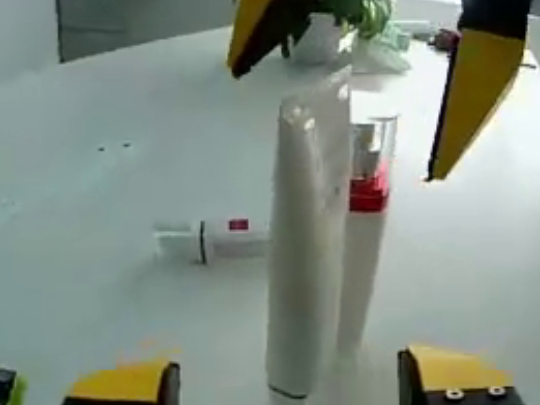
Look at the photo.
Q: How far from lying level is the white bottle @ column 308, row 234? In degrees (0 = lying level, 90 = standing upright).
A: 89 deg
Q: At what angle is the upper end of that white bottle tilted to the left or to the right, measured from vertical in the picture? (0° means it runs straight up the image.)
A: 4 deg right
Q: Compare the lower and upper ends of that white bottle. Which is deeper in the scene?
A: Lower
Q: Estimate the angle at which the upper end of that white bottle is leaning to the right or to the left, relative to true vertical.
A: 1 deg left
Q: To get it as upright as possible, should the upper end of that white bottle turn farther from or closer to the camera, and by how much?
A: 0 deg
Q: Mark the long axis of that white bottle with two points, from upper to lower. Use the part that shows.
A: column 317, row 67 and column 296, row 400
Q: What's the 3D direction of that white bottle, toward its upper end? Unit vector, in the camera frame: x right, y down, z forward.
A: (0.01, -0.86, -0.51)
